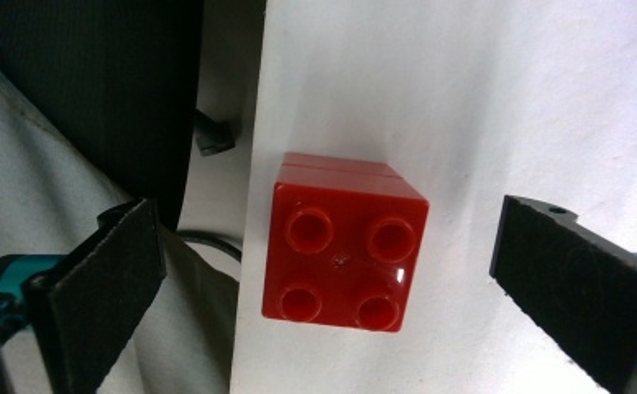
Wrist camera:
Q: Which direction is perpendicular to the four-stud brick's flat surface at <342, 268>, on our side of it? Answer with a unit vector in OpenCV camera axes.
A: [0.08, 0.22, -0.97]
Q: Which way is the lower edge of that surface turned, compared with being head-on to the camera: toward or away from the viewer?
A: Away.
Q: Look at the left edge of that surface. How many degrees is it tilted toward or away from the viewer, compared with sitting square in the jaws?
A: 0°.
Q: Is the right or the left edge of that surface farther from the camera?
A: Right.
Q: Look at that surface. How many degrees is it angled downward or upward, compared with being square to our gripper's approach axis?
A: 5° up.
